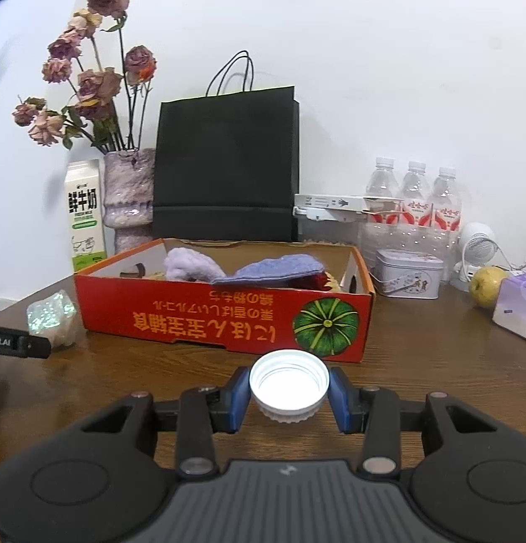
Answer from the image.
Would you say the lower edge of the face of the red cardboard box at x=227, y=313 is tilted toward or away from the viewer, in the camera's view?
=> away
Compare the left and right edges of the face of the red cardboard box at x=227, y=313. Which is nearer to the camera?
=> right
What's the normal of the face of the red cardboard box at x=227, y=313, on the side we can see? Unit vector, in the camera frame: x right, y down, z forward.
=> (-0.20, 0.30, -0.93)
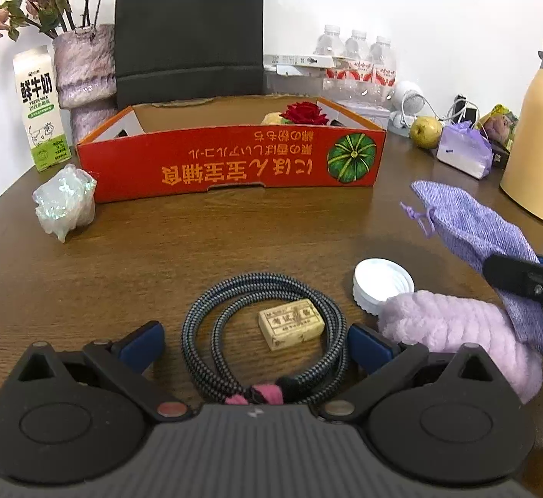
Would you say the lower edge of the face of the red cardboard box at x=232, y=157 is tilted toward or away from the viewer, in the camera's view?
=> away
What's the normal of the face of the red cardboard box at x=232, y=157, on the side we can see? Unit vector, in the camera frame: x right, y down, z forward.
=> (0.18, 0.65, -0.73)
